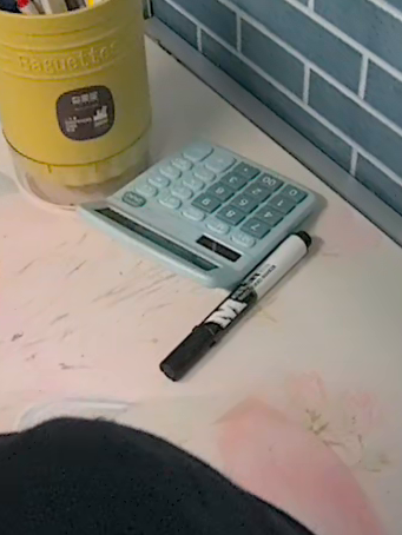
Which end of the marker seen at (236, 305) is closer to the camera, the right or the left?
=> left
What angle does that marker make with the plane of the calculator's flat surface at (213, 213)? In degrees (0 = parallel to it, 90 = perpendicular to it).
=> 6 degrees
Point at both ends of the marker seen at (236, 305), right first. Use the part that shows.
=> (307, 235) and (165, 375)
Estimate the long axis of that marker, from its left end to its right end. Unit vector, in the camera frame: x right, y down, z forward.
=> x=0.68, y=-0.59, z=0.42
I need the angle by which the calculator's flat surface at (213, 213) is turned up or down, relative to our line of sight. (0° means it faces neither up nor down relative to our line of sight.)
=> 49 degrees up
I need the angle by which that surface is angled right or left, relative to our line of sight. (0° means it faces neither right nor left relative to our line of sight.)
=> 2 degrees left
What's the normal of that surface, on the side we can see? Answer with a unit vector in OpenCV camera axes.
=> x=-0.04, y=-0.71, z=-0.70
